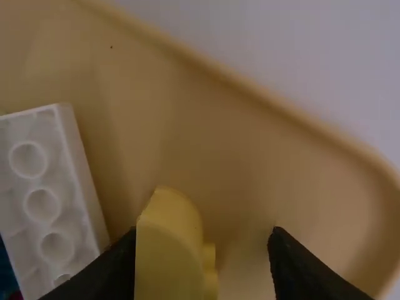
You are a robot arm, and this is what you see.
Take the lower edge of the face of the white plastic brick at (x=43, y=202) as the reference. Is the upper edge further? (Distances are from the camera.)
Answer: No.
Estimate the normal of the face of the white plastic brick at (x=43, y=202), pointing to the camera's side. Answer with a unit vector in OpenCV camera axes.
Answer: x=-0.04, y=0.12, z=-0.99
